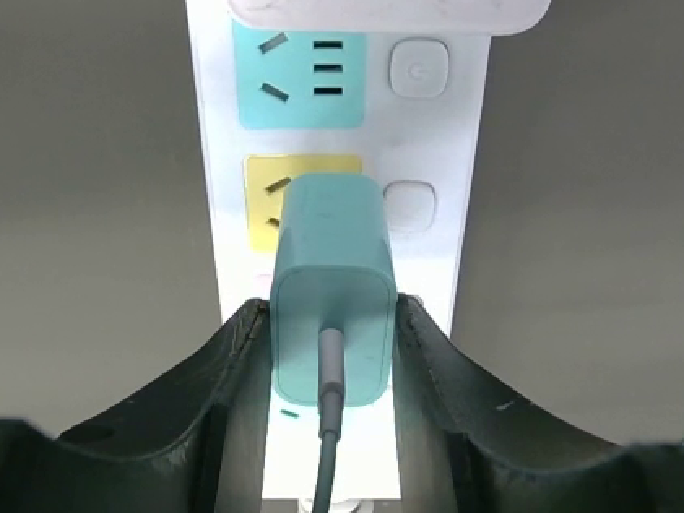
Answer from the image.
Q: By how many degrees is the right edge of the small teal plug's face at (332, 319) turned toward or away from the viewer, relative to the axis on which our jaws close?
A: away from the viewer by 2°
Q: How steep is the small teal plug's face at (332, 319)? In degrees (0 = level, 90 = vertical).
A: 5°
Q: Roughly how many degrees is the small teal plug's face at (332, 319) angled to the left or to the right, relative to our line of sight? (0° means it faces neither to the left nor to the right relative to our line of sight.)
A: to the right by 2°
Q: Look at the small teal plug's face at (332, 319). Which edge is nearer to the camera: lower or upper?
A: the upper edge
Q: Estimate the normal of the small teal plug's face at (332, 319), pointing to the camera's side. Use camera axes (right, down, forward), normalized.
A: [0.04, 0.49, -0.87]
